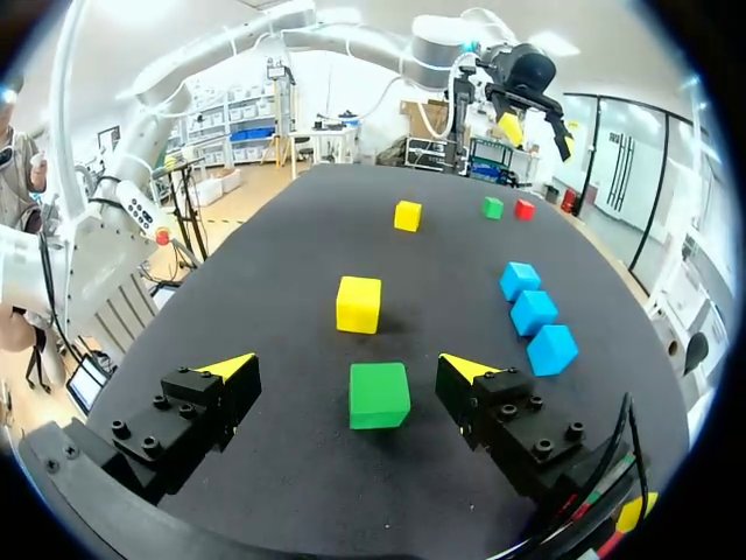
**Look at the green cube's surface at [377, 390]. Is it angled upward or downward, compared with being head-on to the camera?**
Upward

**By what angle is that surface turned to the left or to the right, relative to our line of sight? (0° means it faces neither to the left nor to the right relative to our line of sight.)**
To the right by 7 degrees

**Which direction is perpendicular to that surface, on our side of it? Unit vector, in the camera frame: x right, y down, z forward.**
x=0.09, y=-0.73, z=-0.67

